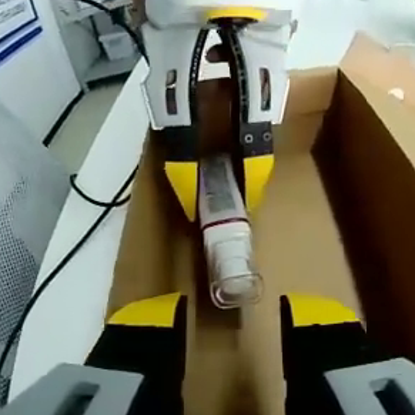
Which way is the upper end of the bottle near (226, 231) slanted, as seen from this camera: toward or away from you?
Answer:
away from me
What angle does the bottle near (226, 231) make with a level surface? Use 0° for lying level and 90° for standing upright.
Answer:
1 degree
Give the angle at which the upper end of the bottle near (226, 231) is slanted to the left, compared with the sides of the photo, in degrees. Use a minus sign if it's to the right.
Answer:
9
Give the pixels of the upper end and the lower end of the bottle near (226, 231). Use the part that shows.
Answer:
(214, 155) and (238, 307)
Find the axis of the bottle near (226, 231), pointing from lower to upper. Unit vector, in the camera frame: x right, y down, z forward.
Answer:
x=-0.08, y=-0.73, z=0.67
